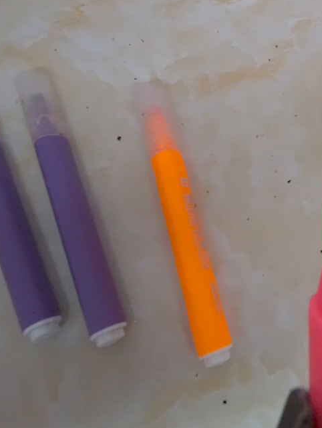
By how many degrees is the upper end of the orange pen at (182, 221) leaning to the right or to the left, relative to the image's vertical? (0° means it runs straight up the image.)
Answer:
14 degrees left.
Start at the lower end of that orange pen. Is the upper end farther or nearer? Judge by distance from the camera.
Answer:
Farther.
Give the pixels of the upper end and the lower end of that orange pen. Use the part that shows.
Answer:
(147, 82) and (218, 363)
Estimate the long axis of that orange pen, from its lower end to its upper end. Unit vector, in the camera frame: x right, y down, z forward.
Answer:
x=-0.24, y=-0.93, z=0.29
